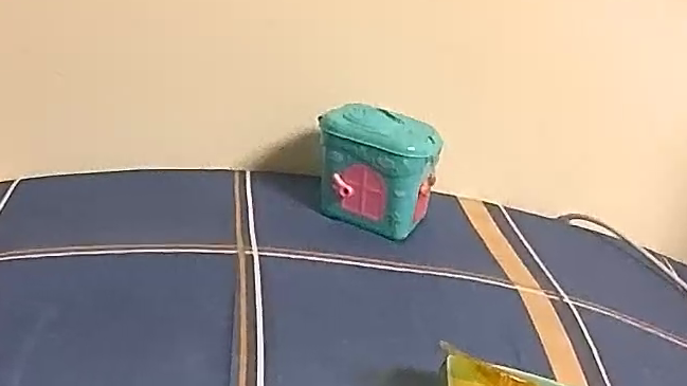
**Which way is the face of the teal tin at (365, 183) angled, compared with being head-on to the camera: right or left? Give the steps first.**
Normal (right, down, forward): [-0.38, 0.39, -0.84]
Result: Left.

